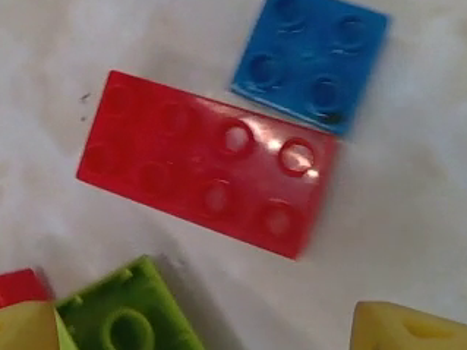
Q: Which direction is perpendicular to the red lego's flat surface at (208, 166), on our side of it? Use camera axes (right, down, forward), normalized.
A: (-0.21, -0.06, -0.98)
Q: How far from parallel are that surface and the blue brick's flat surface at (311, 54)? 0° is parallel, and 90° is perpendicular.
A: 0 deg
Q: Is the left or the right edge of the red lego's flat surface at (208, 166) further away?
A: left
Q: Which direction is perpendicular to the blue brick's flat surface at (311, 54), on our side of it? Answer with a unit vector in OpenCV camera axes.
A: (-0.22, -0.05, -0.97)
